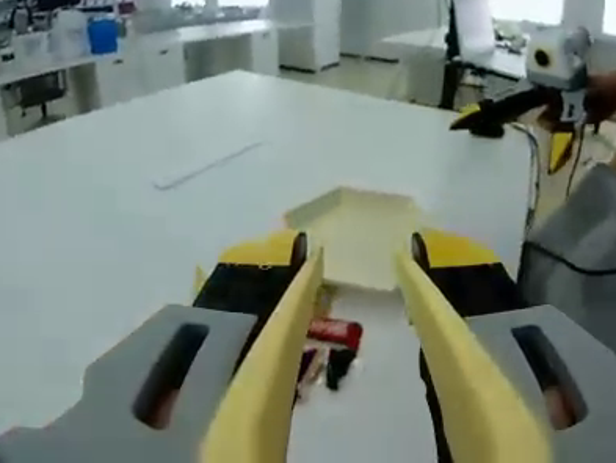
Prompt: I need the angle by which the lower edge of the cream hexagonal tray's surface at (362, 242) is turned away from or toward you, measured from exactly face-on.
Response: Toward me by 48°.

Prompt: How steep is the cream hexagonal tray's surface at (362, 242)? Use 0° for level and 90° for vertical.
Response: 0°.

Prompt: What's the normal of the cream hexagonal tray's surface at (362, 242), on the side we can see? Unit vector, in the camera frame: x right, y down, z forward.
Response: [-0.03, -0.76, -0.65]

